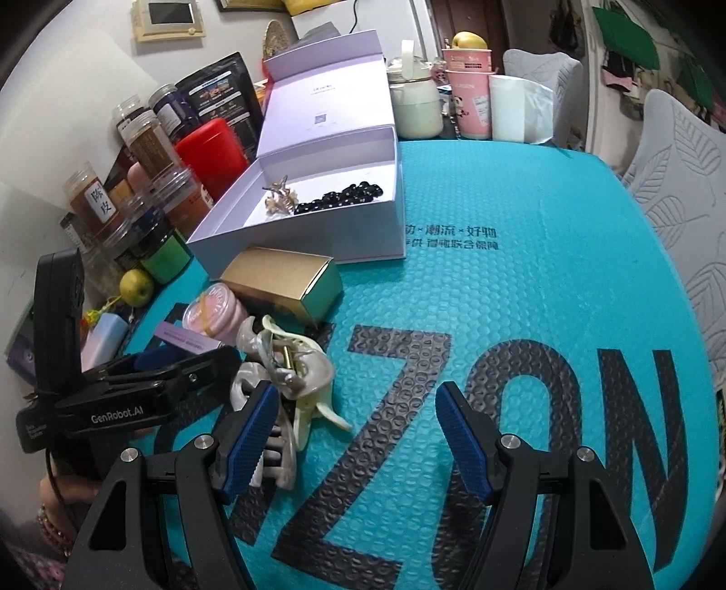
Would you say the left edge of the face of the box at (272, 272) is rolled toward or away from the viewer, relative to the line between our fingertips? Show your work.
Normal (right, down, forward): x=-0.23, y=-0.61, z=-0.76
Line between the fingertips: x=1.00, y=0.00, z=0.02
Result: away from the viewer
